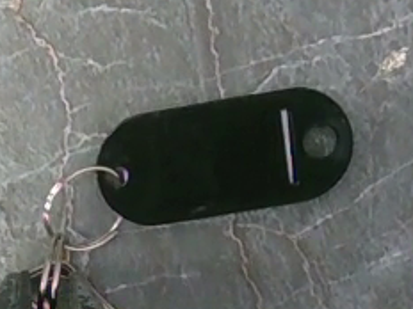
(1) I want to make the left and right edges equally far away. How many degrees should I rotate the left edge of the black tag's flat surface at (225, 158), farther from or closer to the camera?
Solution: Turn it 12° farther from the camera.
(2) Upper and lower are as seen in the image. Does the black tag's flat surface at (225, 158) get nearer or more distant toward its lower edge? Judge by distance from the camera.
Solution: More distant.
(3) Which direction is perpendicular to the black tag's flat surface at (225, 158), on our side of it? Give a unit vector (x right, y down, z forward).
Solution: (0.17, 0.23, -0.96)
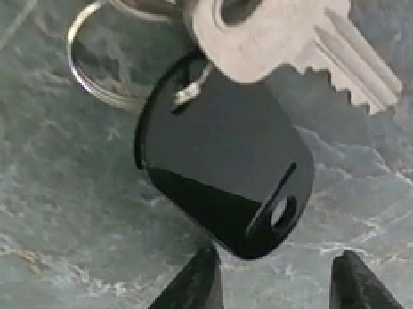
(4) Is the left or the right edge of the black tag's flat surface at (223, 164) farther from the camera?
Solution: The right edge.
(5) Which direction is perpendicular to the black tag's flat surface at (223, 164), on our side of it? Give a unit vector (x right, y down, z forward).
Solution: (0.64, 0.42, -0.64)
